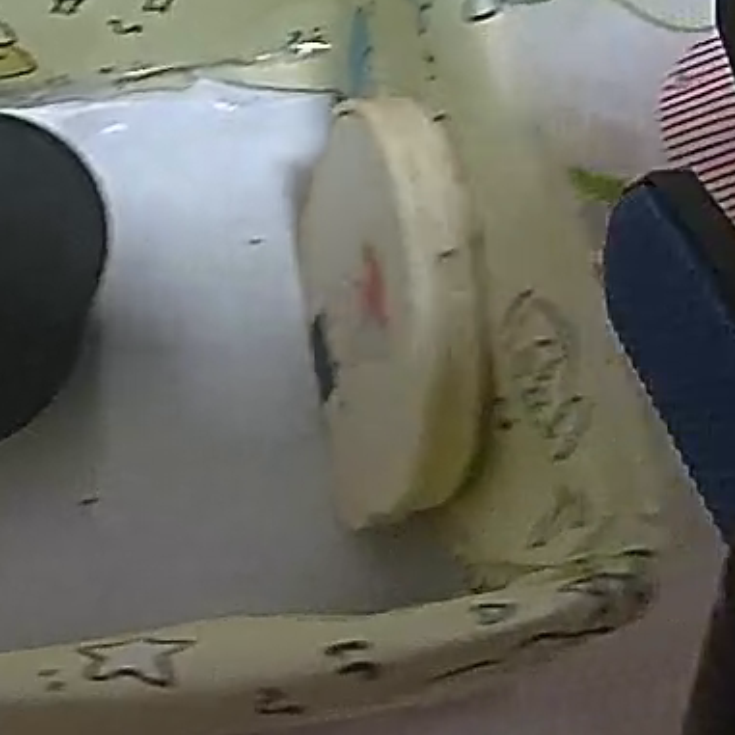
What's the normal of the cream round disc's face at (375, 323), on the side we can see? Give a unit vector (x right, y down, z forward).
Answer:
[-0.96, 0.14, -0.26]
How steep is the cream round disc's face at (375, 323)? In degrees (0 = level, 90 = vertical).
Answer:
81 deg.
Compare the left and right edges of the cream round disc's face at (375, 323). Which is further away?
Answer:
Left.
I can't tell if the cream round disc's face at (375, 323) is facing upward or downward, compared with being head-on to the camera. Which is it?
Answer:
Down.
